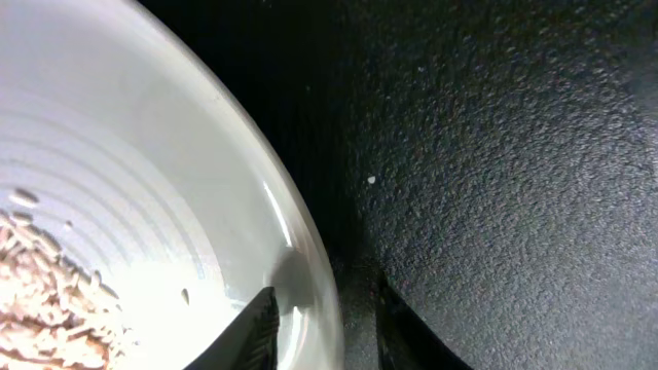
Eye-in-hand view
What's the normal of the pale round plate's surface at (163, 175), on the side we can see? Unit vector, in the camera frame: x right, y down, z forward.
(-0.13, 0.33, -0.93)
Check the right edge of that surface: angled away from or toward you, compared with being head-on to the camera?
Toward
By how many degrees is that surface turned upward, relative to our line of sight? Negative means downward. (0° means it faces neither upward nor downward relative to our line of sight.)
-21
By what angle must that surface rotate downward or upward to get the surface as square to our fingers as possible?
Turn it 6 deg down
